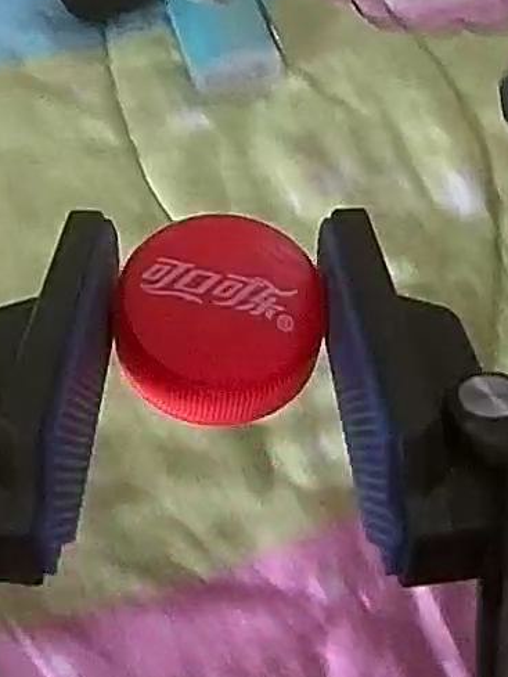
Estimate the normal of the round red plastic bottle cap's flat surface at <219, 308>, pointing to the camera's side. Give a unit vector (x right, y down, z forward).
(0.07, -0.47, -0.88)

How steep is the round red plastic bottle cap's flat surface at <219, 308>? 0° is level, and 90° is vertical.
2 degrees

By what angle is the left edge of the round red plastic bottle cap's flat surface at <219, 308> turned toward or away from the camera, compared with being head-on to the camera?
3 degrees toward

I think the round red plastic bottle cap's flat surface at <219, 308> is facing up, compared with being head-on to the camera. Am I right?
yes

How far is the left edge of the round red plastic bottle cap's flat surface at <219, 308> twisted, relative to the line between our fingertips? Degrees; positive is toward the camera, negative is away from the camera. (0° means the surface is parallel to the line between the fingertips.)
1

